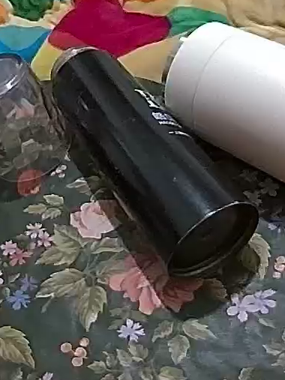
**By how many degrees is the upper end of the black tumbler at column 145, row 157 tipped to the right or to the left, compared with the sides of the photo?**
36° to the left

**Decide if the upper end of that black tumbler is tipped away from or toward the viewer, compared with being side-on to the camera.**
away from the viewer

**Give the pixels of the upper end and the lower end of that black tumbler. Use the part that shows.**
column 68, row 49 and column 223, row 263

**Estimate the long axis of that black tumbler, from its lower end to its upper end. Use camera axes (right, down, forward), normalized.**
x=-0.44, y=-0.66, z=0.60

